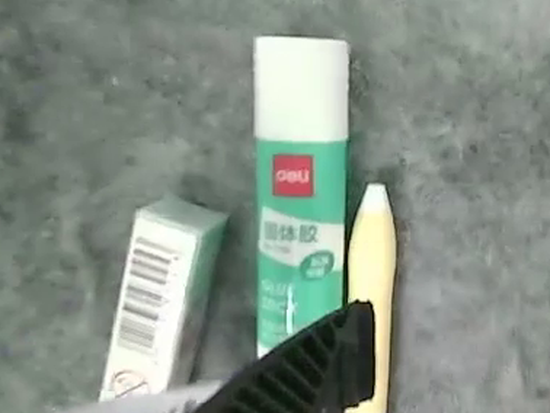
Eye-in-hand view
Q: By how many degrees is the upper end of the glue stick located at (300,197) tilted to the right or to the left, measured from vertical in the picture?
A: left by 1 degree
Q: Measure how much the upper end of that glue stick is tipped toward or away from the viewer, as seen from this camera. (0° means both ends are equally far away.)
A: toward by 6 degrees
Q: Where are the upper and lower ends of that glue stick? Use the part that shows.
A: (298,37) and (302,354)
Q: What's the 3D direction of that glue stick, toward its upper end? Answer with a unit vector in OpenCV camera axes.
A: (-0.01, -0.99, -0.11)
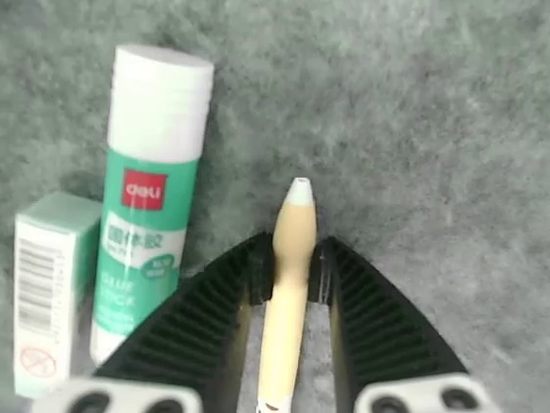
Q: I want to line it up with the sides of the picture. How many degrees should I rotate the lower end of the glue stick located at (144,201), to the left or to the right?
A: turn it right by 9 degrees
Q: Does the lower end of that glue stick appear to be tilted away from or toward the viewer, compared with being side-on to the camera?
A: away
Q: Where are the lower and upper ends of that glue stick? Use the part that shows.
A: (118,364) and (168,49)
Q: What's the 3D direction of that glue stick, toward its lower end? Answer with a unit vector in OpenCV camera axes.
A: (-0.21, 0.92, 0.32)
